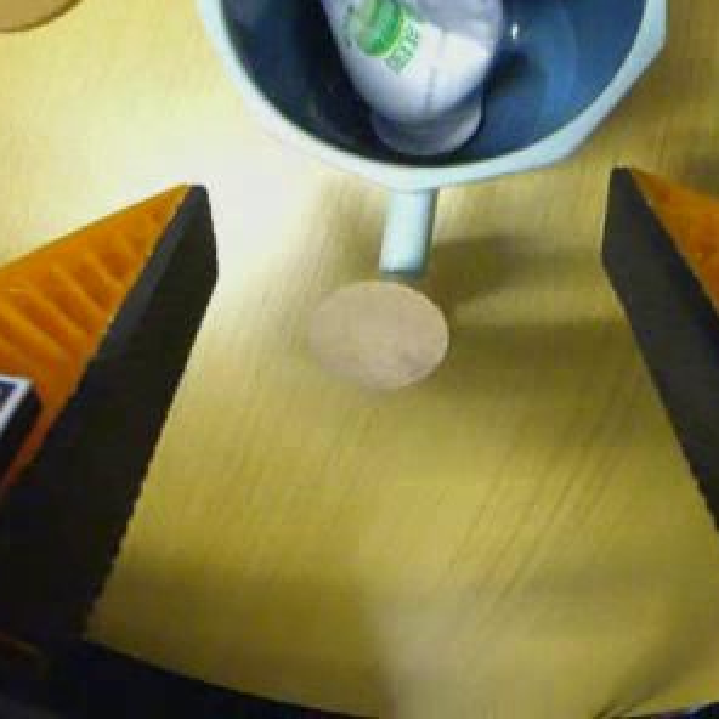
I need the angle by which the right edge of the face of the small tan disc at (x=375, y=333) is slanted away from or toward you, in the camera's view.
9° toward
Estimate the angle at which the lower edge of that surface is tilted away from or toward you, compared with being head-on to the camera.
14° away
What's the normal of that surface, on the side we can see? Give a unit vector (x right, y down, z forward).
x=-0.17, y=0.28, z=-0.94
